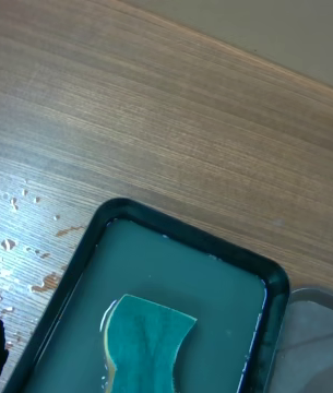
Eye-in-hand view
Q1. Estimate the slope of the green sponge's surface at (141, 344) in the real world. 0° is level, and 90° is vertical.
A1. 3°.

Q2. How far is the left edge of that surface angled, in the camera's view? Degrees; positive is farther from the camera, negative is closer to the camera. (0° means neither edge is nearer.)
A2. -2

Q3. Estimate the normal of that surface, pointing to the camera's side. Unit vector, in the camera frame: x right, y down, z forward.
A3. [0.11, -0.34, -0.93]

